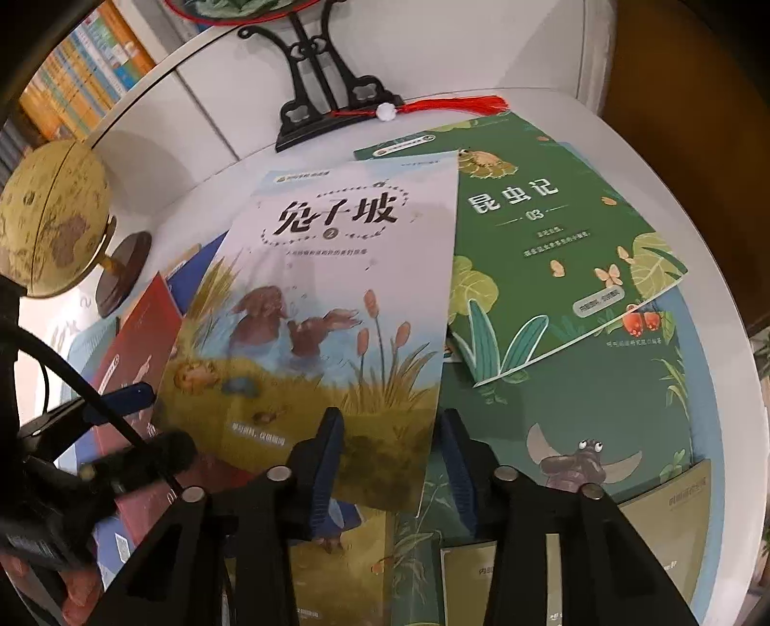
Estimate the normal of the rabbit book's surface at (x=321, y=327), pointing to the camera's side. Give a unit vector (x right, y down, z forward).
[-0.17, -0.49, -0.86]
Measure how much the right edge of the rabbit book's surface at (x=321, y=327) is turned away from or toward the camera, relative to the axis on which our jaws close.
toward by 9 degrees
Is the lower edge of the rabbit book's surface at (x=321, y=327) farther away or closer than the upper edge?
closer
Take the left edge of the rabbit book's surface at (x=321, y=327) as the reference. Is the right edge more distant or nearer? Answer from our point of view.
nearer
